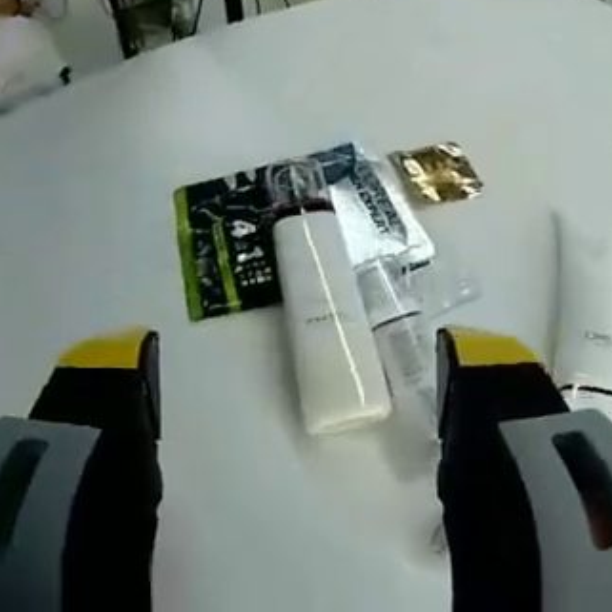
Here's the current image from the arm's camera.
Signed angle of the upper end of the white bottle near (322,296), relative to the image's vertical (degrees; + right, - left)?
-13
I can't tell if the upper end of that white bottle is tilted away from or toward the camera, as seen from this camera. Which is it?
Away
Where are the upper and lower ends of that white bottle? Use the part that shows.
(291,162) and (352,429)
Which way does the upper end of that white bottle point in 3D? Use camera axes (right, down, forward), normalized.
[-0.17, -0.88, 0.44]
